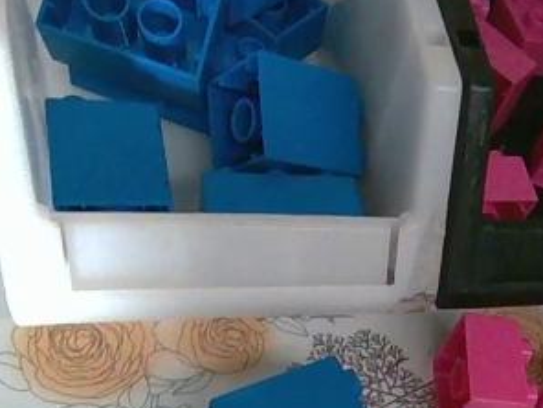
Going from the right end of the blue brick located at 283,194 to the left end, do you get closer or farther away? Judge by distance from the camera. closer
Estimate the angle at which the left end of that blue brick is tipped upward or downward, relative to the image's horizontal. 4 degrees up
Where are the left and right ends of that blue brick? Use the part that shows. 202,188 and 362,199
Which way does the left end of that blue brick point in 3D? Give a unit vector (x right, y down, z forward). [-0.99, -0.03, -0.15]
